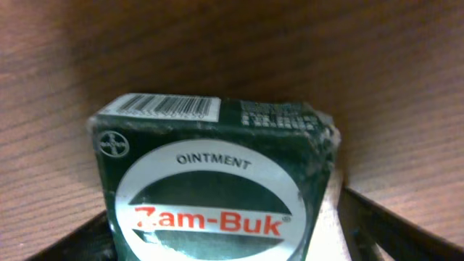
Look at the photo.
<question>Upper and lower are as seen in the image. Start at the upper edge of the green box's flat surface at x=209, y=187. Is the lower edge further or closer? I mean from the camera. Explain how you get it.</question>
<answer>Normal (right, down, forward): (-0.02, 0.34, -0.94)
Result: Further</answer>
